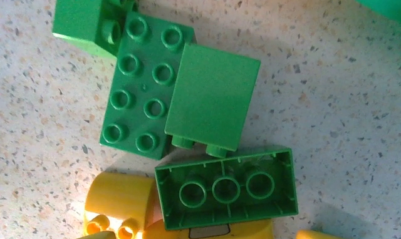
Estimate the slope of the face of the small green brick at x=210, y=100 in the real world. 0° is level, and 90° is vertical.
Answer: 0 deg.
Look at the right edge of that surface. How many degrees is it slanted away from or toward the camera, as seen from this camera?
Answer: 1 deg toward the camera.
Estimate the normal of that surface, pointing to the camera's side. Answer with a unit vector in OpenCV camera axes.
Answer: [-0.05, -0.02, -1.00]
